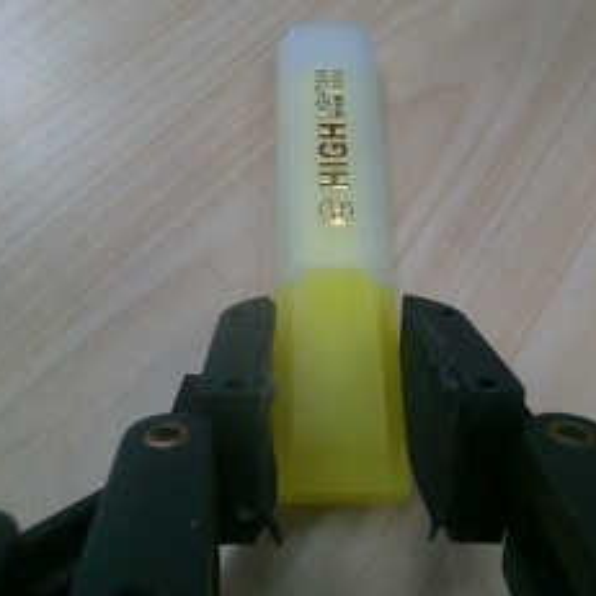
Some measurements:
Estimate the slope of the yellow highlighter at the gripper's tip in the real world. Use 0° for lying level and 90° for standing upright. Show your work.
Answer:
Ends: upper (326, 22); lower (347, 501)
Axis, lower to upper (right, down, forward): [-0.01, -0.90, 0.43]
Up: [0.03, -0.49, -0.87]
Result: 4°
